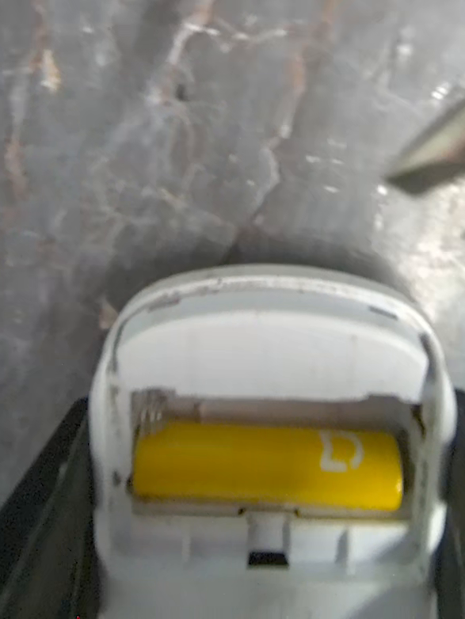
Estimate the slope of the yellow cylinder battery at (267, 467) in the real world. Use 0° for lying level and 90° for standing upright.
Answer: 1°
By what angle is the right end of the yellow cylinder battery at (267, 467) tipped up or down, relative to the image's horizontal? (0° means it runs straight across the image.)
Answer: 4° down
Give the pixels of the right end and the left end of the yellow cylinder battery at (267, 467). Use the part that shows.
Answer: (402, 477) and (133, 457)
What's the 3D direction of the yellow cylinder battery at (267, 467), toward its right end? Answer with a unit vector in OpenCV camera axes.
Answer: (1.00, 0.08, 0.00)
